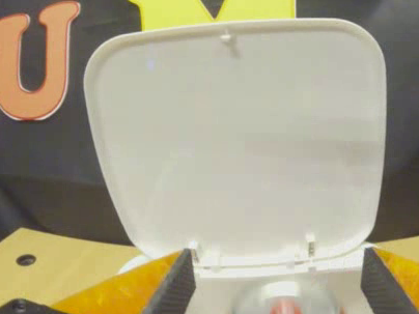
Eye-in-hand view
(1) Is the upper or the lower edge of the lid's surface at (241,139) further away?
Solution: lower
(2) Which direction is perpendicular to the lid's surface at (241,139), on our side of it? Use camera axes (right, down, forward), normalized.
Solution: (-0.13, 0.35, -0.93)
